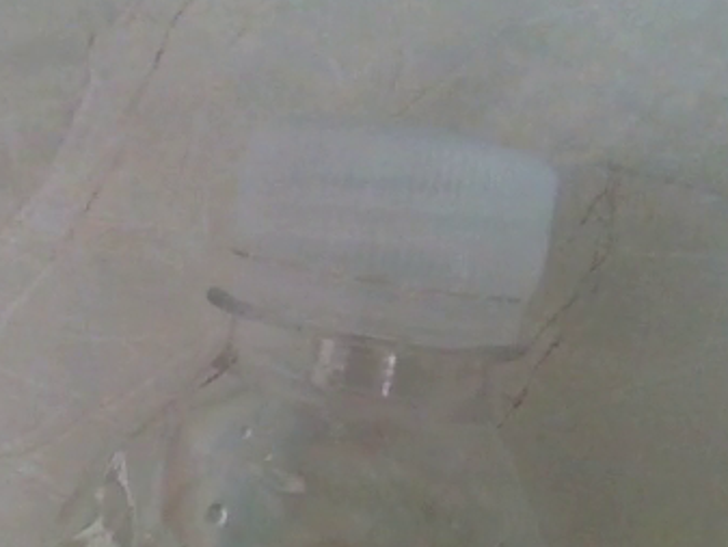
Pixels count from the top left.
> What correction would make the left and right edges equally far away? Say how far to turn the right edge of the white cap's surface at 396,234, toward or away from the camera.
turn it away from the camera by 11 degrees
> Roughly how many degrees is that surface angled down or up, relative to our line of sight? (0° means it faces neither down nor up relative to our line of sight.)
up by 2 degrees
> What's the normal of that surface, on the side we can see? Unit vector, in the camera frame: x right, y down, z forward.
[-0.22, 0.00, -0.97]
